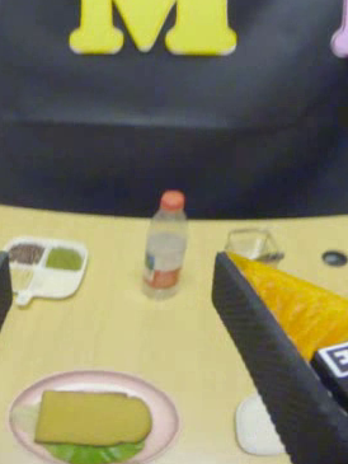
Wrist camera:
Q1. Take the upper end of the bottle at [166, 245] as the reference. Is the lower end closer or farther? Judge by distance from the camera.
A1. farther

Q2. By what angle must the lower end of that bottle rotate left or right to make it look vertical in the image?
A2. turn it right by 7°

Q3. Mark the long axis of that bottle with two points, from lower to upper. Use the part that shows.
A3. [159, 299] and [172, 189]

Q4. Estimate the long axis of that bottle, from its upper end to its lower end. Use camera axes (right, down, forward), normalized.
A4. (-0.08, 0.84, 0.54)

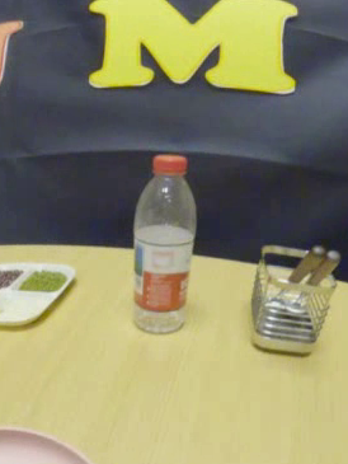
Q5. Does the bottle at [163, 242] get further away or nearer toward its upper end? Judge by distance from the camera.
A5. nearer

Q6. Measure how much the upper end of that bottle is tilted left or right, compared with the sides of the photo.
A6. right by 4°

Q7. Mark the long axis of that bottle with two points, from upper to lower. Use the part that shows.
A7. [170, 155] and [157, 332]

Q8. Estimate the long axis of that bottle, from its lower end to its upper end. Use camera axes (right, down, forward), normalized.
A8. (0.07, -0.97, -0.24)

